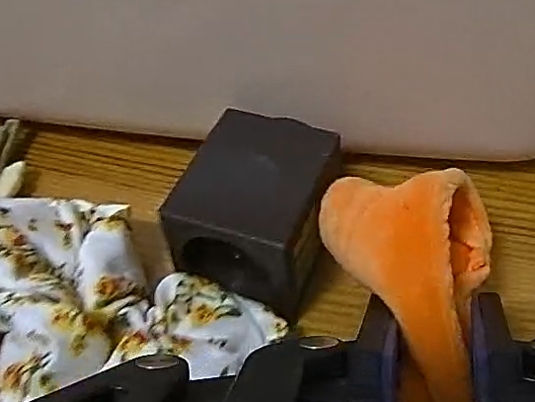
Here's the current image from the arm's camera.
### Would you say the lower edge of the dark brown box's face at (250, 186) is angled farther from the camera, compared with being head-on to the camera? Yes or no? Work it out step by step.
Normal (right, down, forward): [-0.06, -0.67, -0.74]
Result: No

